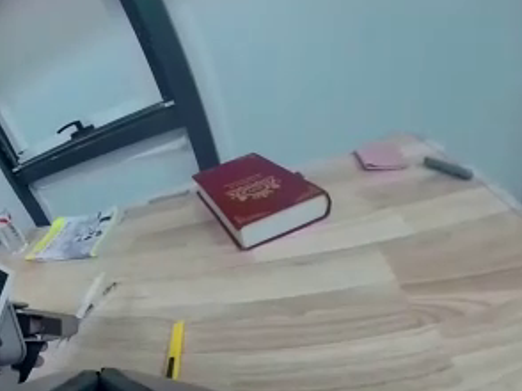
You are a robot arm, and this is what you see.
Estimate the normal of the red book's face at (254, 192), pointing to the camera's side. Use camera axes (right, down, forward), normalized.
(-0.14, -0.87, -0.47)
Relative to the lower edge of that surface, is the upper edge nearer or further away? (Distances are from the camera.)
Further away
